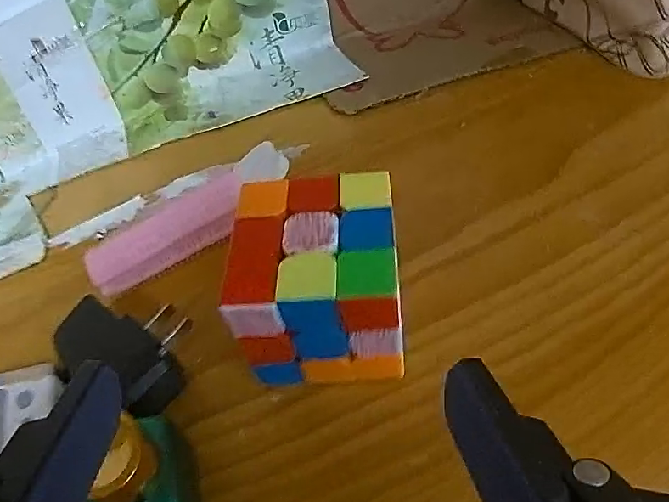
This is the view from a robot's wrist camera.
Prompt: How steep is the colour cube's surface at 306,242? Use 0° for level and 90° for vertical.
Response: 2°

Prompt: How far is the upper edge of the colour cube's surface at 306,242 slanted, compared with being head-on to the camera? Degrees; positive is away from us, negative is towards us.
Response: 40

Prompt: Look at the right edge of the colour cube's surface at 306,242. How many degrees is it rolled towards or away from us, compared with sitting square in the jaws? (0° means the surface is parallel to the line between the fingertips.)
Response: Towards by 11°

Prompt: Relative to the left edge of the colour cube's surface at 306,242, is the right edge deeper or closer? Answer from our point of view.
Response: Closer

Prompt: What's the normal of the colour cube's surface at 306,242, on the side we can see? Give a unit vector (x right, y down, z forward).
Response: (-0.12, -0.62, -0.78)

